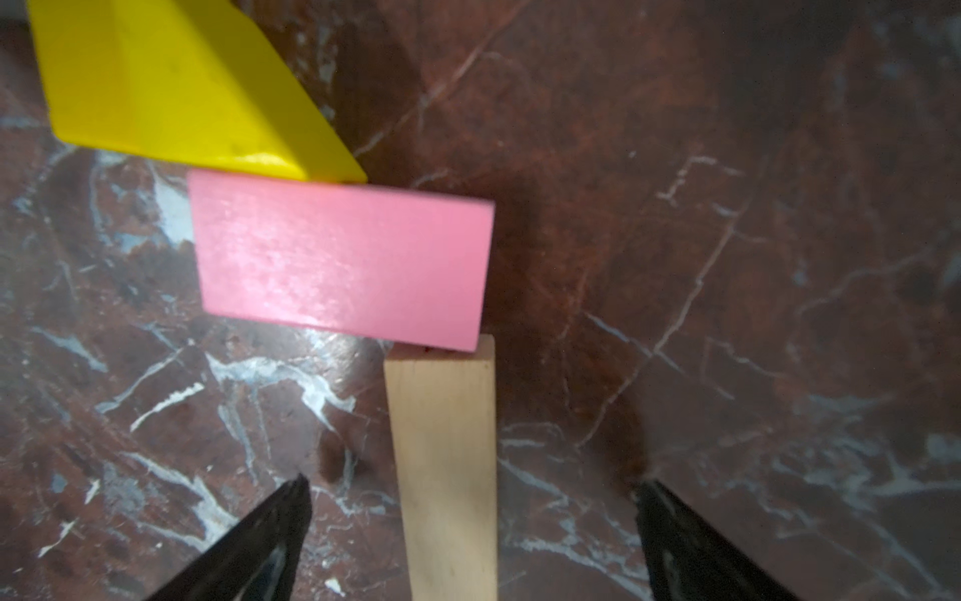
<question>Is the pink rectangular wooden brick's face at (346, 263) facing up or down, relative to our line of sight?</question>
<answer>down</answer>
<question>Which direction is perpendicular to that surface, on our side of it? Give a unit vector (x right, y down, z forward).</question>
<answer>(-0.05, 0.31, -0.95)</answer>
